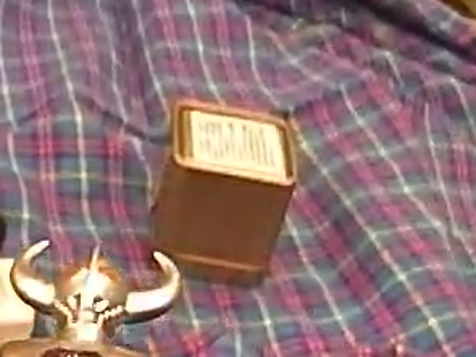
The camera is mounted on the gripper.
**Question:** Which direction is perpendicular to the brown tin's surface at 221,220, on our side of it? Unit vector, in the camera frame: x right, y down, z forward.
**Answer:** x=0.06, y=0.54, z=-0.84

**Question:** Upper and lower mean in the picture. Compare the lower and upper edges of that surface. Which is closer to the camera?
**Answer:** upper

